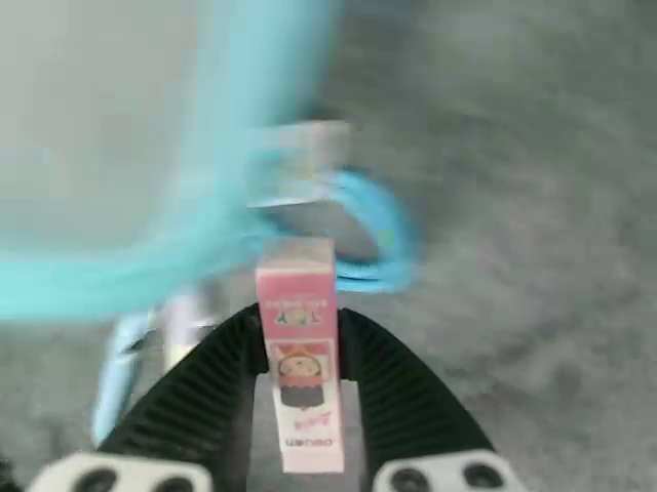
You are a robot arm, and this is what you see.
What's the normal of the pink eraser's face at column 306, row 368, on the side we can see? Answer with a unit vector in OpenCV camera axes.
(0.00, 0.47, -0.89)
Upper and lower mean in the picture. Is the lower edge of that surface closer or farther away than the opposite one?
Farther away
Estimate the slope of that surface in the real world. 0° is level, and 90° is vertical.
3 degrees
